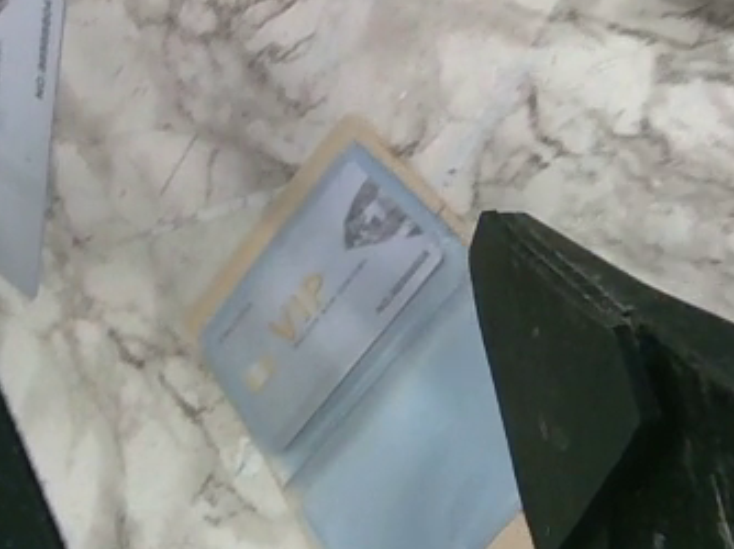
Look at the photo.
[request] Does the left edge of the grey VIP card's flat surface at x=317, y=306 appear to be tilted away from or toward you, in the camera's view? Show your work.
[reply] Normal (right, down, forward): (-0.58, -0.24, -0.78)
Result: away
